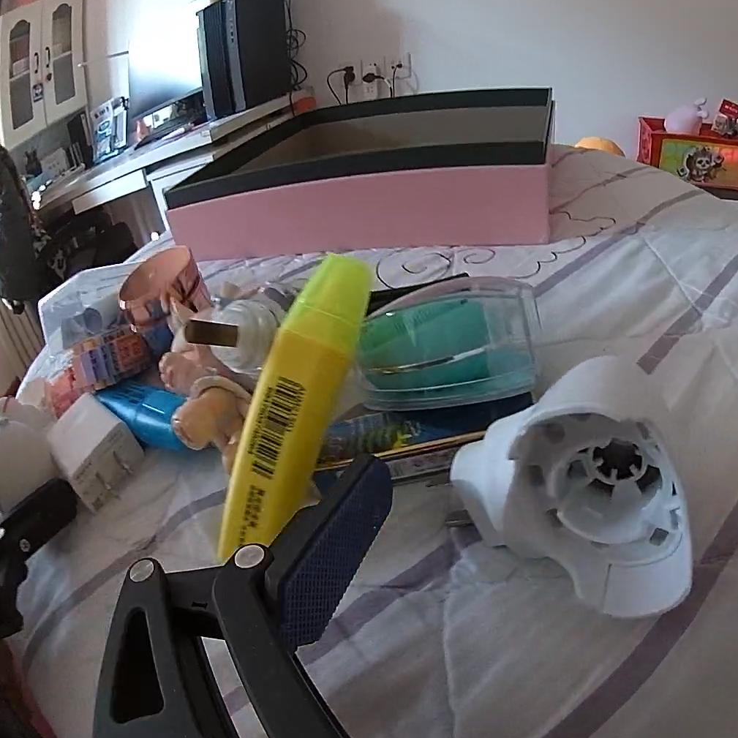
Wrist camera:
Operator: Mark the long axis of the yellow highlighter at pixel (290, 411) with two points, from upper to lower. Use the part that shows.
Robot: (356, 258) and (246, 570)
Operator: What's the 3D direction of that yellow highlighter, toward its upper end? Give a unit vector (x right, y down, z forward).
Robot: x=0.38, y=-0.91, z=0.15
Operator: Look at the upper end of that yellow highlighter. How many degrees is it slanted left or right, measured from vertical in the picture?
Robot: Right by 19°.
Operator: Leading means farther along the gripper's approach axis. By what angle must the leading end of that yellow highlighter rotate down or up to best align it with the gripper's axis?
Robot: Turn it down by 53°.
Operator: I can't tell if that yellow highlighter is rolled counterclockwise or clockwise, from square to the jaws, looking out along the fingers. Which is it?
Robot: Clockwise.
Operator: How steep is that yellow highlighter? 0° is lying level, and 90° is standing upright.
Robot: 29°.
